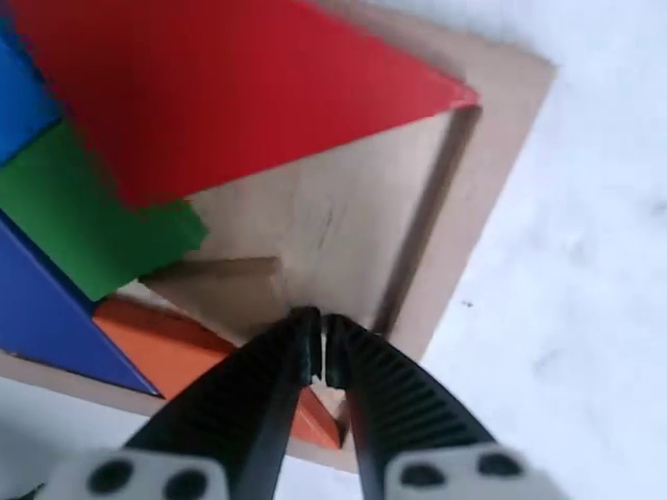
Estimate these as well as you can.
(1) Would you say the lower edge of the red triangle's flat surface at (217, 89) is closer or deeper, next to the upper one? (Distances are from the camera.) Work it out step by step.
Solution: Normal (right, down, forward): x=-0.14, y=0.50, z=-0.85
Result: deeper
